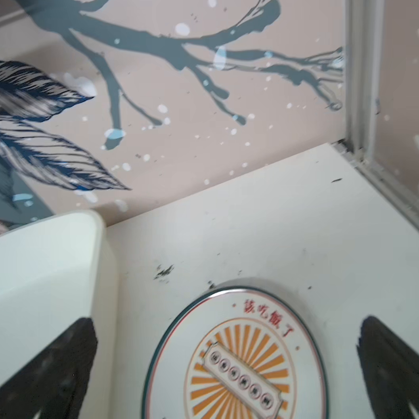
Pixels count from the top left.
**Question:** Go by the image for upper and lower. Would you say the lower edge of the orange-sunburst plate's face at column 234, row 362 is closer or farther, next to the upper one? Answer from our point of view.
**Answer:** Closer.

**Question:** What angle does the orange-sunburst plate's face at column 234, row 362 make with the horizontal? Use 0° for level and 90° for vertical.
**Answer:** 1 degree.

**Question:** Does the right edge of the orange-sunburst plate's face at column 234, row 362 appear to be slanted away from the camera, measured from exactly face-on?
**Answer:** No.

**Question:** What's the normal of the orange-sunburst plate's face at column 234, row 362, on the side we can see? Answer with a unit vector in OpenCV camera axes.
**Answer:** (-0.29, -0.67, -0.69)

